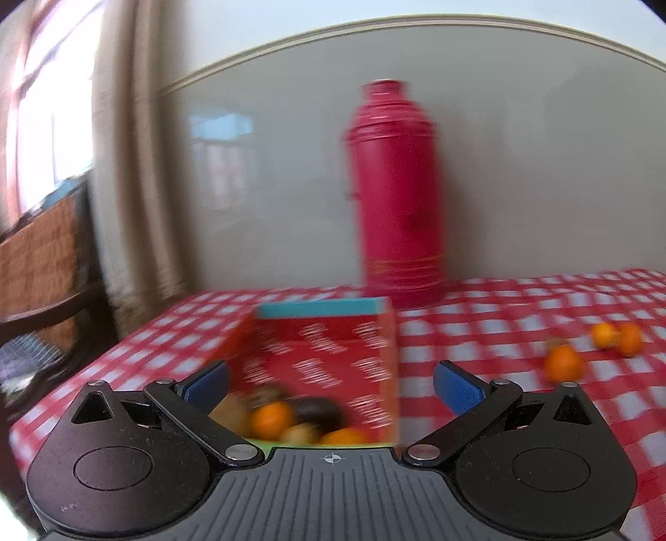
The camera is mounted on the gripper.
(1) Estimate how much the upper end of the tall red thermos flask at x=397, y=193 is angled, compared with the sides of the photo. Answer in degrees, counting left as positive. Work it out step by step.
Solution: Ends: upper x=383, y=80; lower x=405, y=307
Result: 5
